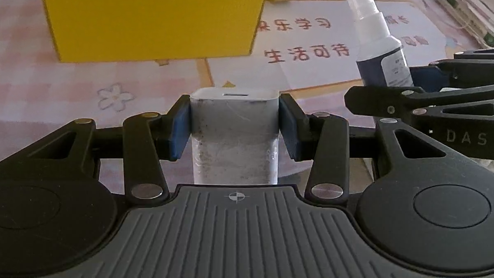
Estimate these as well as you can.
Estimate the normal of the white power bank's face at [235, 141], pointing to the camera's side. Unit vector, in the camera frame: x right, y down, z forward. (0.00, 0.45, -0.89)
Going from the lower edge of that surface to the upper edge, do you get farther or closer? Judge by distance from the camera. Closer
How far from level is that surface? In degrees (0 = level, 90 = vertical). 59 degrees
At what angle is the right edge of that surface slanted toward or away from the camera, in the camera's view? Toward the camera by 2 degrees
